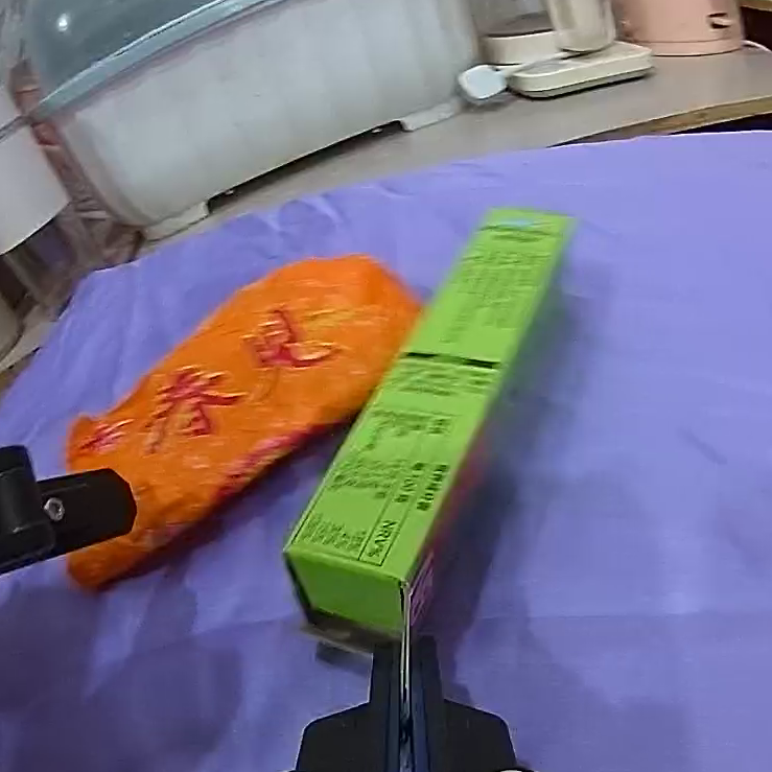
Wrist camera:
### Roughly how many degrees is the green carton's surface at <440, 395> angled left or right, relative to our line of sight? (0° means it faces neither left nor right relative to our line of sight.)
7 deg left

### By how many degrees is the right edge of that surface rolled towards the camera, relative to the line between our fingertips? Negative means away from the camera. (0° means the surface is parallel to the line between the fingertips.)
8

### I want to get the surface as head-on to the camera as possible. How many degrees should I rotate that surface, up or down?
Turn it 45 deg down

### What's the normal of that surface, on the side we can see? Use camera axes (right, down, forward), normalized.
x=-0.15, y=-0.71, z=-0.69

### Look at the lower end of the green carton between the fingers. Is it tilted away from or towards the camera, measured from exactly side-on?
Towards the camera

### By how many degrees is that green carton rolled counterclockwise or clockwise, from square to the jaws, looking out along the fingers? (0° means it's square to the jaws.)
31 deg clockwise

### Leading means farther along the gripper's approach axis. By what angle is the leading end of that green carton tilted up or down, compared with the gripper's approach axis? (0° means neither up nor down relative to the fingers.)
44 deg up

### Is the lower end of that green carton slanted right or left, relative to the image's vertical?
Left

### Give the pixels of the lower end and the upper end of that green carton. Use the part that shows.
<319, 633> and <537, 202>

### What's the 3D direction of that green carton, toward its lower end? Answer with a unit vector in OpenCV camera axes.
x=-0.40, y=0.69, z=-0.61

